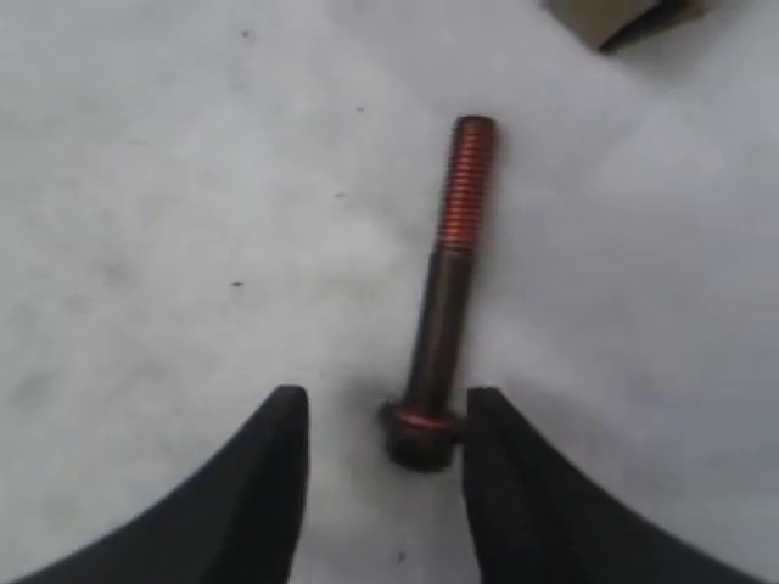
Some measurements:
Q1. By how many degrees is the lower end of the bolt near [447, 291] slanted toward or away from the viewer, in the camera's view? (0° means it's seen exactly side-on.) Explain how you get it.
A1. Ends: lower [413, 469]; upper [481, 116]
Axis, upper to lower (right, down, forward): [-0.18, 0.98, 0.13]
Result: Away from the viewer by 7°

